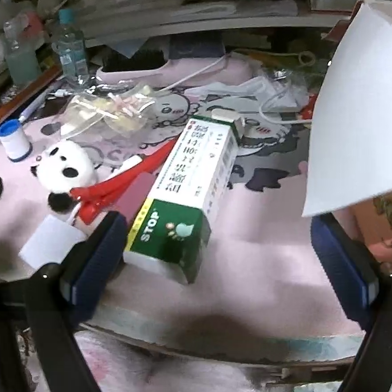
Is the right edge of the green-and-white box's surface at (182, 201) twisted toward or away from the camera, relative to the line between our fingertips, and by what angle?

0°

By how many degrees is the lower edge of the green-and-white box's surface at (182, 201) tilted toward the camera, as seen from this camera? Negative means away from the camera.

38

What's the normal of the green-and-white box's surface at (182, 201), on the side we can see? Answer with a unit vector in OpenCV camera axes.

[-0.06, -0.63, -0.77]

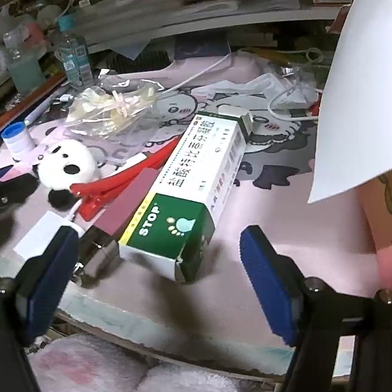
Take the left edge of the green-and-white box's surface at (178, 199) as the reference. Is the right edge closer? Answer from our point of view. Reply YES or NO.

YES

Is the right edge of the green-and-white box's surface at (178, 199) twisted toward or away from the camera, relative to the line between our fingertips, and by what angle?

11° toward

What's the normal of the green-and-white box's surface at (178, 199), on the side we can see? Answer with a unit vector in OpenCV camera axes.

[-0.09, -0.66, -0.74]

